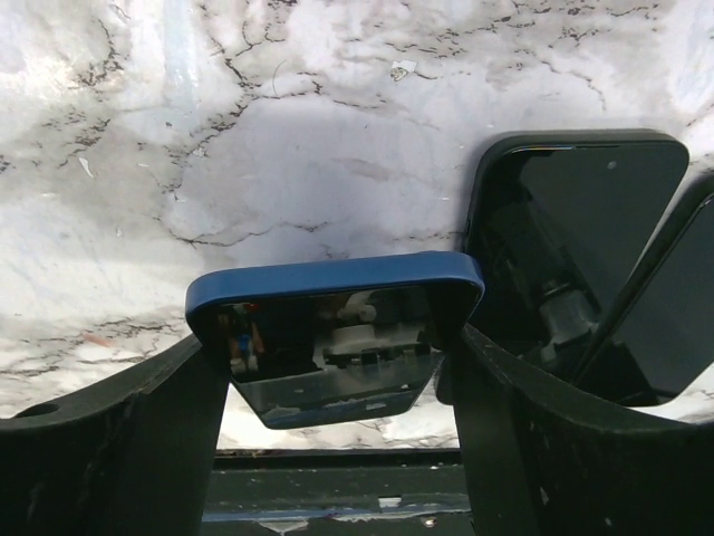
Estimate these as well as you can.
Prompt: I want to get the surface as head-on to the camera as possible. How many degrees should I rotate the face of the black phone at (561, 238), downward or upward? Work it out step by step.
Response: Normal (right, down, forward): (0.07, 0.65, -0.75)
Result: Turn it up by 41 deg

